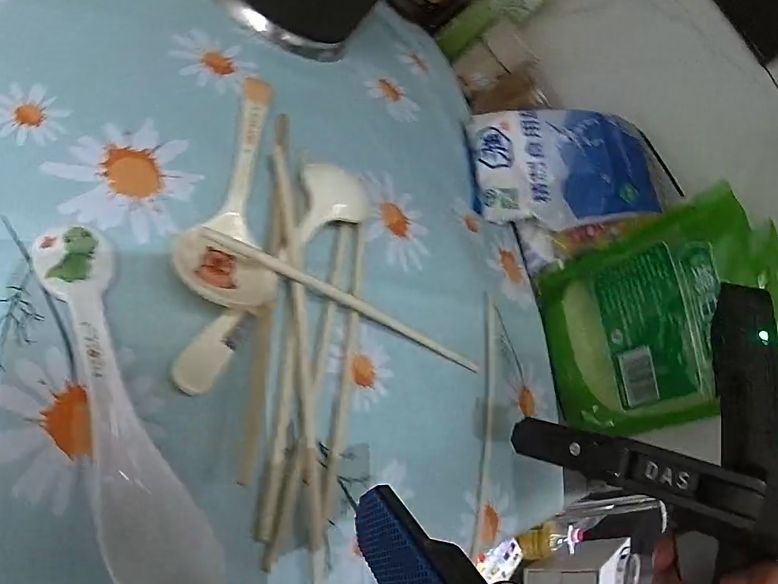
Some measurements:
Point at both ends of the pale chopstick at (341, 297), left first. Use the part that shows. (198, 230) and (478, 371)
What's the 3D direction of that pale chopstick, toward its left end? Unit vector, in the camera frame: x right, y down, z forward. [-0.65, -0.36, -0.67]
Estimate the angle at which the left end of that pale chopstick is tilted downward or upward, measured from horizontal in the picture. 27 degrees upward
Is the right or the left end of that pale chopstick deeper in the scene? The right end
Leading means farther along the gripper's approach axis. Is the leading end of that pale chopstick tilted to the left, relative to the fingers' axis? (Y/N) N
